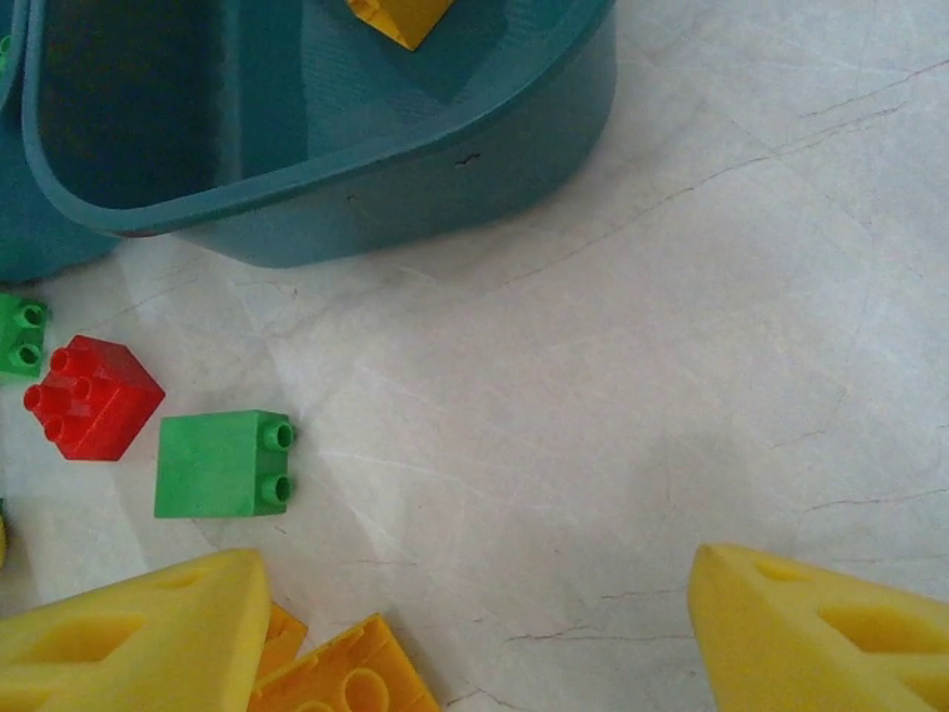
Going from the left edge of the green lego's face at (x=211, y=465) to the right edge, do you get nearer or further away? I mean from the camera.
Nearer

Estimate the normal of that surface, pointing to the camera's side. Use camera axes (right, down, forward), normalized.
(-0.31, -0.18, -0.93)

